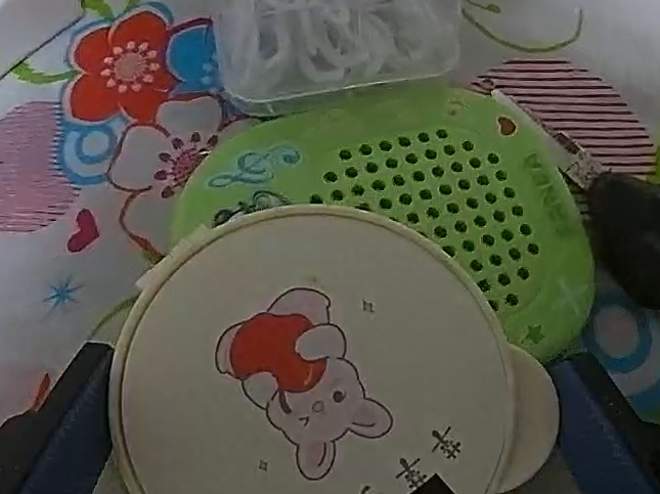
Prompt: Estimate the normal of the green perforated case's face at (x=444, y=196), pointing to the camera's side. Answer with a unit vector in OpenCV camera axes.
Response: x=0.05, y=-0.40, z=-0.92

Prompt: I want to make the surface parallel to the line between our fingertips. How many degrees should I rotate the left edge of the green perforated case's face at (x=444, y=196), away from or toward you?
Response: Turn it away from me by 2 degrees

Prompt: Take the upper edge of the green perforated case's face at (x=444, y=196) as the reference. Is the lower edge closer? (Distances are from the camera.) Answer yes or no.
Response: Yes

